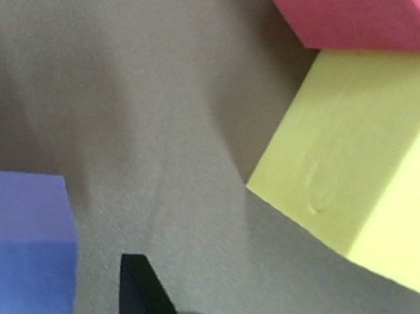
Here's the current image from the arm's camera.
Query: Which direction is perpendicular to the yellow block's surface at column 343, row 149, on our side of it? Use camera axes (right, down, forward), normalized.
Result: (-0.82, -0.40, -0.40)
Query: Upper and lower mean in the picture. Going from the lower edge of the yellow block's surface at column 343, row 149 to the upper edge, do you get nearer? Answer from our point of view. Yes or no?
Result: no
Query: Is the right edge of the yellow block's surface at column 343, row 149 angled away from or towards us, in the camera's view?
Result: towards us
